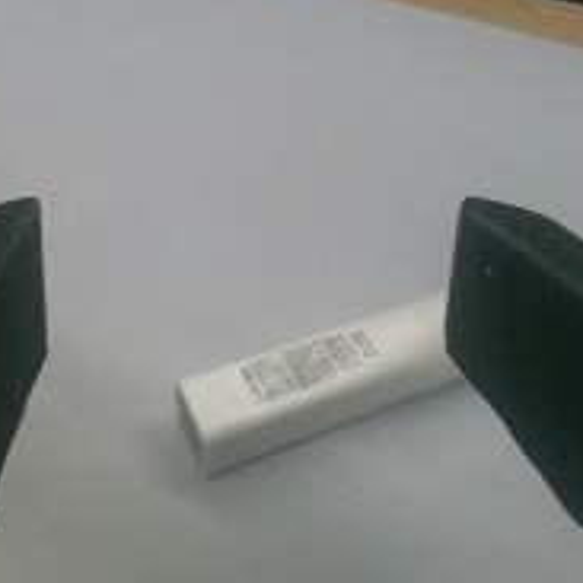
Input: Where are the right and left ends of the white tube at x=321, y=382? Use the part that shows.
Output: x=461, y=329 and x=186, y=432
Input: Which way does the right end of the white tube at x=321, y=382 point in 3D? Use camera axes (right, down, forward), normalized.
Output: (0.88, -0.31, 0.36)
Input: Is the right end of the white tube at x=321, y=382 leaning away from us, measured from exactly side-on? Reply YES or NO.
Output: YES
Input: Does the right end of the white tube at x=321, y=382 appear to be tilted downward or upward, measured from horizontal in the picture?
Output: Up.
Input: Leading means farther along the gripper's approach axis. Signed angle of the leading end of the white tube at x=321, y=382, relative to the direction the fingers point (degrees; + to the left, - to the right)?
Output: -72
